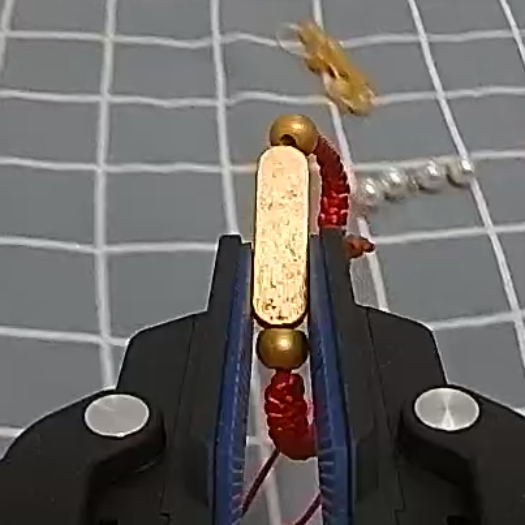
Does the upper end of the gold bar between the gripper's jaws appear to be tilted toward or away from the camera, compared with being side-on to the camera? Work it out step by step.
Ends: upper (285, 145); lower (280, 327)
Axis, lower to upper (right, down, forward): [0.04, -0.85, 0.52]
Result: away
